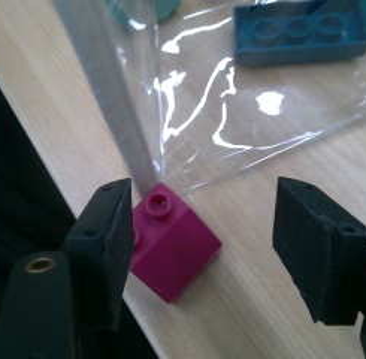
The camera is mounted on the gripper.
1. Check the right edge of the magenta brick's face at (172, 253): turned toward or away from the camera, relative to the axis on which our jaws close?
Away from the camera
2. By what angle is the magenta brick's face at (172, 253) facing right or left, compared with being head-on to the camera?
Right by 24 degrees
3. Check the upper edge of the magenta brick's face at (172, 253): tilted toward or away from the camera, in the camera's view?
Toward the camera
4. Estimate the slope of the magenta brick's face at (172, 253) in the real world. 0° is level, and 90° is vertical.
47 degrees
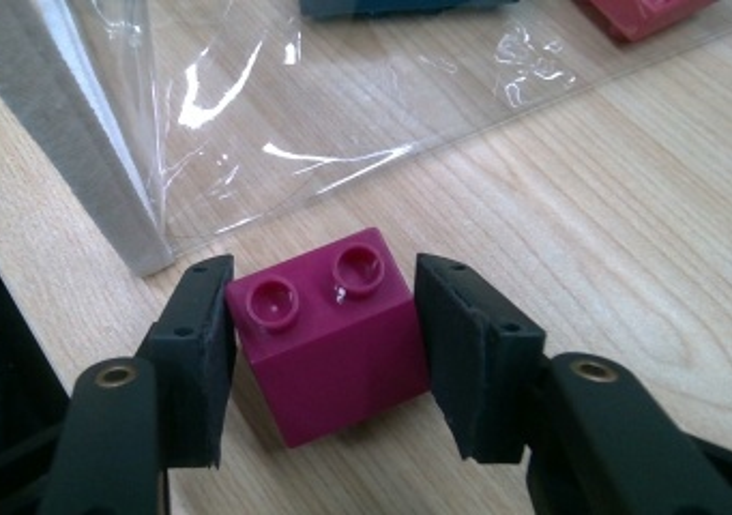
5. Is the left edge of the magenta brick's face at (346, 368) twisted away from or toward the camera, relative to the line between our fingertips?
Toward the camera
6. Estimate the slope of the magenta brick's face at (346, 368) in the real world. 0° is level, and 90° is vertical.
37 degrees
